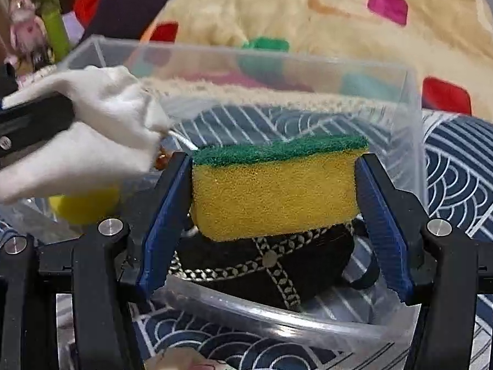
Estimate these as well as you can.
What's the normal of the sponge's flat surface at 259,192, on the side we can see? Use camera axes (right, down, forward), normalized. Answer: (-0.06, 0.10, -0.99)
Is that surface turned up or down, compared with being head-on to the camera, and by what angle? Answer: down by 7 degrees
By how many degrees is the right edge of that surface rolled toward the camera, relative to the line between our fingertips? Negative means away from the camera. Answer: -1
